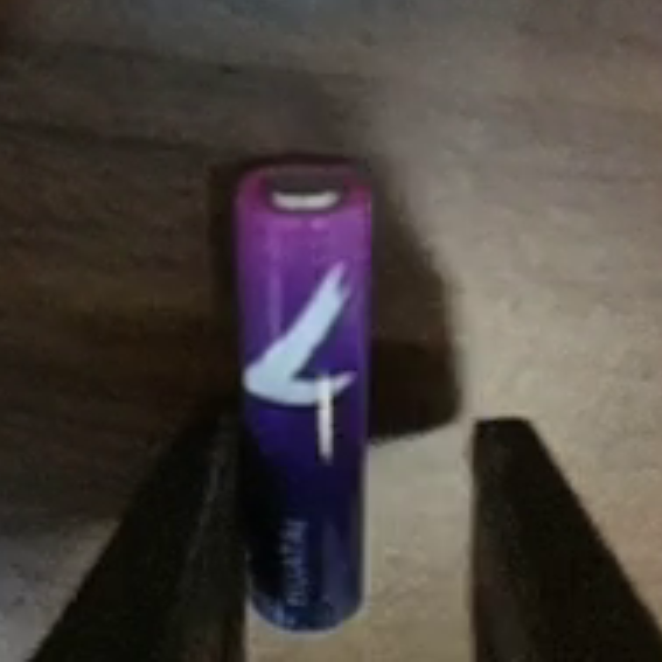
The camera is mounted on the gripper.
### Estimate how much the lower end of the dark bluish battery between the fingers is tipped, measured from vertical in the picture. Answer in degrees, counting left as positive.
0

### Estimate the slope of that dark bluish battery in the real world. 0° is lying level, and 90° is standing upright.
3 degrees.

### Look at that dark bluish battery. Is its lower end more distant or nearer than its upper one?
More distant.

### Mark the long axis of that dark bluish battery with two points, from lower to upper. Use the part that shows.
column 305, row 632 and column 305, row 162

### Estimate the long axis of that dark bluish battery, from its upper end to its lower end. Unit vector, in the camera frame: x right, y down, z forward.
(-0.01, 0.86, 0.50)

